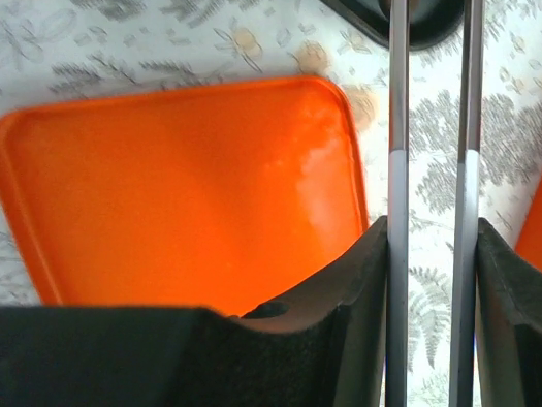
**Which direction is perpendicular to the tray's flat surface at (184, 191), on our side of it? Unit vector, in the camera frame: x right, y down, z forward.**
x=-0.04, y=0.35, z=-0.94

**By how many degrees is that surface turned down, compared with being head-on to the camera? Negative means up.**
19

